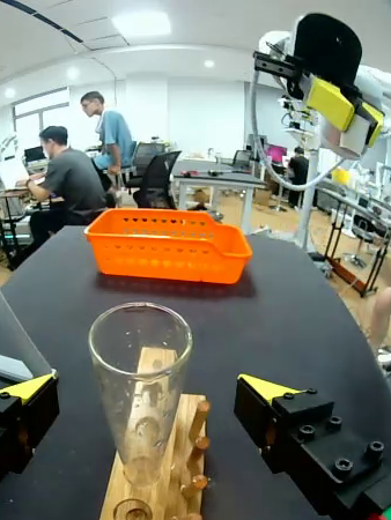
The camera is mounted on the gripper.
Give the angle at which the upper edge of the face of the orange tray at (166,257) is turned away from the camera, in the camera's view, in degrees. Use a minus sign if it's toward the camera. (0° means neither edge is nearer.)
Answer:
-38
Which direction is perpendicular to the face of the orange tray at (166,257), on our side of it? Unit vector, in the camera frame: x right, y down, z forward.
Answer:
[-0.02, 0.61, -0.79]
